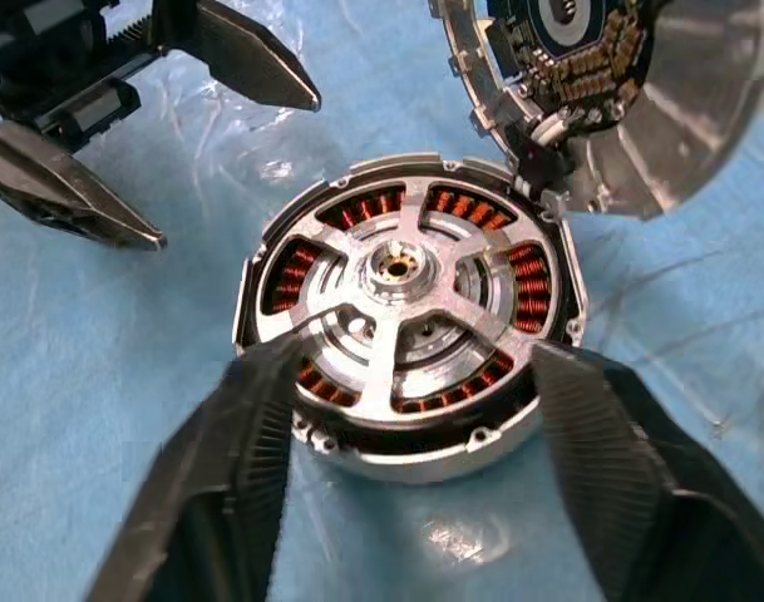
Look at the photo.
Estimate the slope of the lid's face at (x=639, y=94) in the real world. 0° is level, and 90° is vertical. 83°
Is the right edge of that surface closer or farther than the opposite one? Closer
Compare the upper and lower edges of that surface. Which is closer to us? Upper
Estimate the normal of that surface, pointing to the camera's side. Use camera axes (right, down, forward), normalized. [-0.89, 0.39, -0.22]
